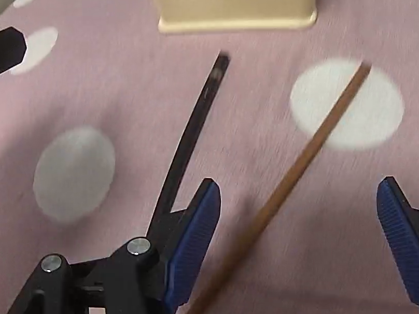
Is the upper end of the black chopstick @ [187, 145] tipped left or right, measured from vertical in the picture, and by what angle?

Right by 22 degrees.

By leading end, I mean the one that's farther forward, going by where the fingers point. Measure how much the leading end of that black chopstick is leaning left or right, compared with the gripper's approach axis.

Right by 12 degrees.

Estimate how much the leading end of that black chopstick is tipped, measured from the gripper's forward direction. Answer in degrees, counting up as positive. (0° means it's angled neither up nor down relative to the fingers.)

37

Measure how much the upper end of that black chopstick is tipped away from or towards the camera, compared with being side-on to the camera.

Away from the camera by 27 degrees.

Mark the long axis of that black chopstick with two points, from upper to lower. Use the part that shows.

[227, 53] and [152, 239]

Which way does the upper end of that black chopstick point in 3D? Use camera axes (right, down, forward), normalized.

x=0.31, y=-0.86, z=0.40

